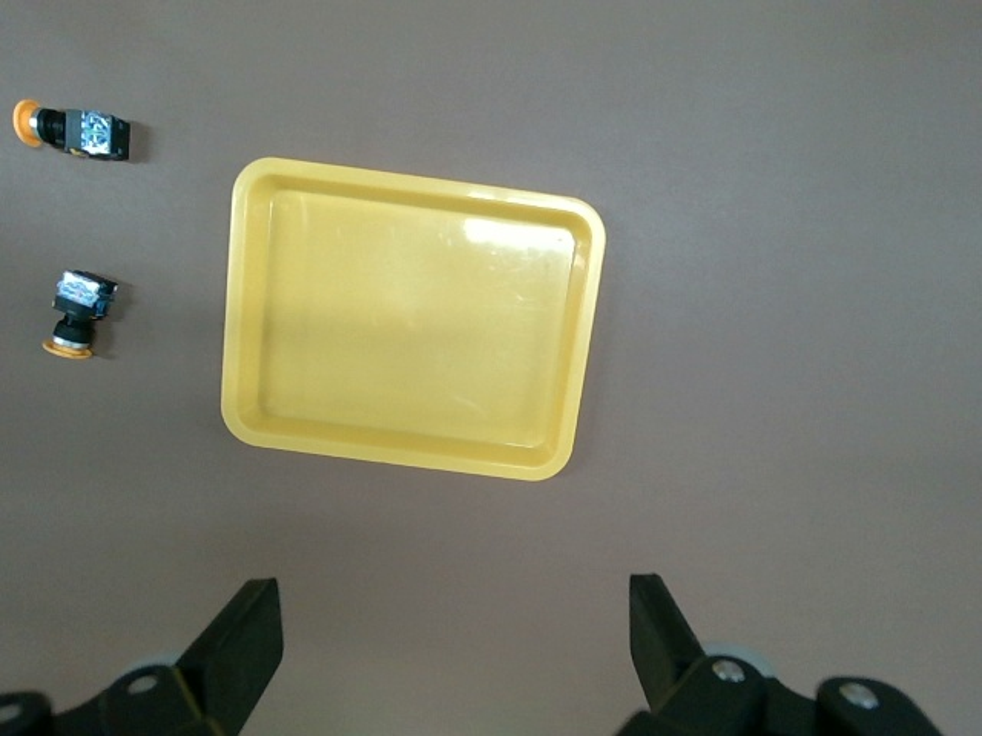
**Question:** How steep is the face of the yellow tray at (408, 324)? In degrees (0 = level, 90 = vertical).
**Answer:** 0 degrees.

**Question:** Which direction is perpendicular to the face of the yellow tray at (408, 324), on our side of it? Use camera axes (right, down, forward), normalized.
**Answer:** [-0.01, 0.17, -0.99]

